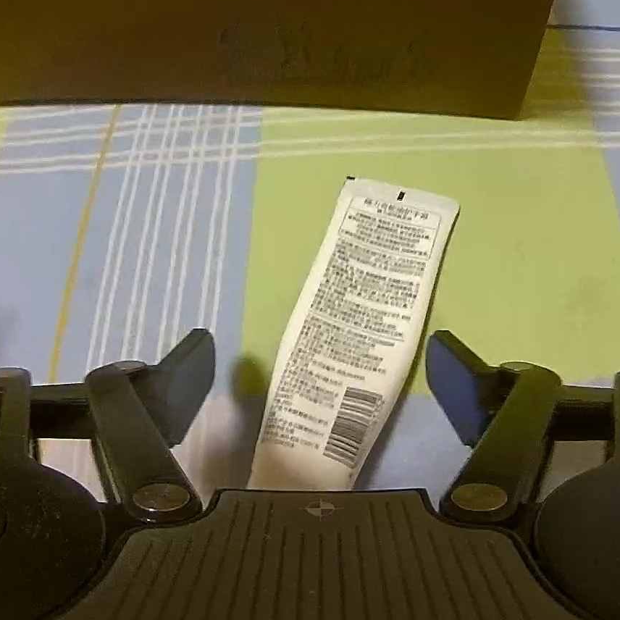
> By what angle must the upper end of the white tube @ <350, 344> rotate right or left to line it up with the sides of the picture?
Turn it 21 degrees left
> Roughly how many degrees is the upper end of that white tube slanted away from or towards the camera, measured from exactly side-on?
19 degrees away
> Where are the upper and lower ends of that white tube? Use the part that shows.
<409, 182> and <287, 503>
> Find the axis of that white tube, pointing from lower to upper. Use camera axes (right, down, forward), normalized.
(0.36, -0.87, 0.33)
